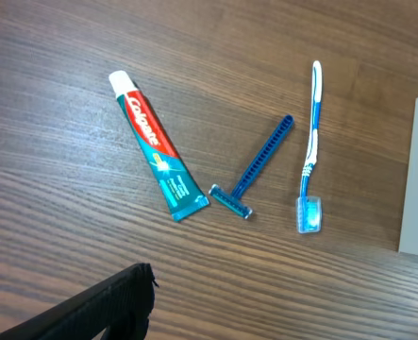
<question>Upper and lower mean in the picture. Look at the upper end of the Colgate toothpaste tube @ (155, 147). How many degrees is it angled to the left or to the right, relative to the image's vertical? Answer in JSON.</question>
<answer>{"direction": "left", "degrees": 28}</answer>
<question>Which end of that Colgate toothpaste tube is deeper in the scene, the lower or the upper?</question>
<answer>upper</answer>
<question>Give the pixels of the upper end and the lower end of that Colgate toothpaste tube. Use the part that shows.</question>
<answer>(115, 71) and (191, 214)</answer>
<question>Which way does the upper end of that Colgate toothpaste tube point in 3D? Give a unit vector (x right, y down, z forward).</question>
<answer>(-0.45, -0.89, 0.08)</answer>
